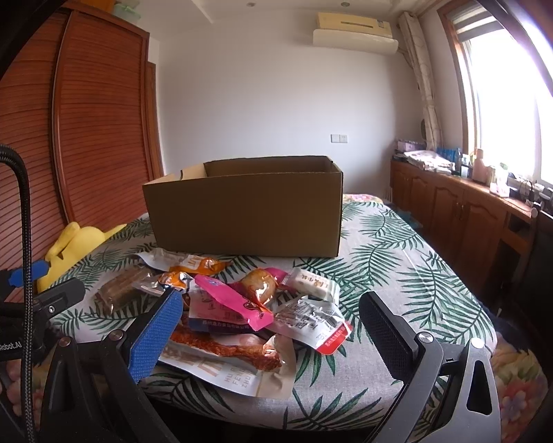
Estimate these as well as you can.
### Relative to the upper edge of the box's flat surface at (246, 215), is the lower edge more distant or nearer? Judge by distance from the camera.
More distant

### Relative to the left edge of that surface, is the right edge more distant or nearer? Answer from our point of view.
Nearer

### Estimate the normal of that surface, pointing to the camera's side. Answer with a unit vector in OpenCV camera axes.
[-0.13, 0.43, -0.89]

